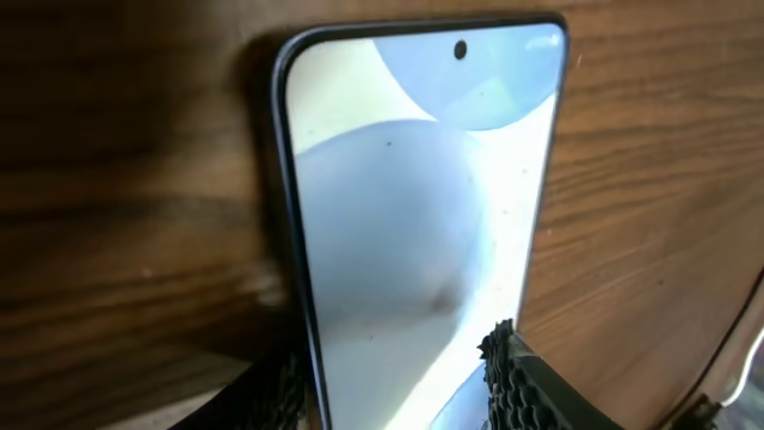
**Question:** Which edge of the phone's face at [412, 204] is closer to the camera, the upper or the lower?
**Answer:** Upper

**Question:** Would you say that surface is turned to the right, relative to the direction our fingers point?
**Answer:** Yes

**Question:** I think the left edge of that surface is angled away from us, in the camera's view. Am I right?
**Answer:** No

